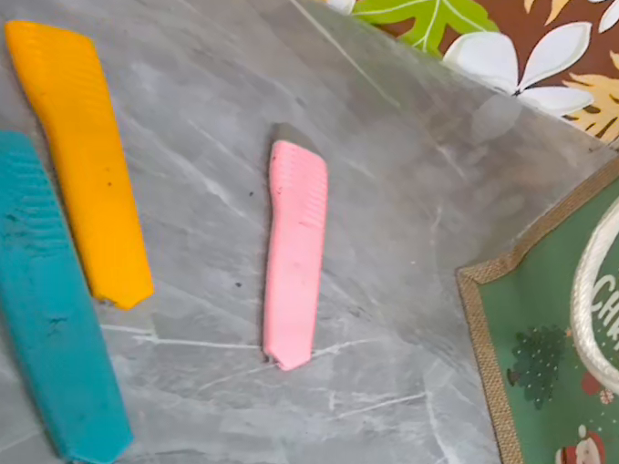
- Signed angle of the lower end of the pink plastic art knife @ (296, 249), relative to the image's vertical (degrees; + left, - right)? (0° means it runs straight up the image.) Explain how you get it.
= Ends: lower (288, 369); upper (304, 128)
Result: 4
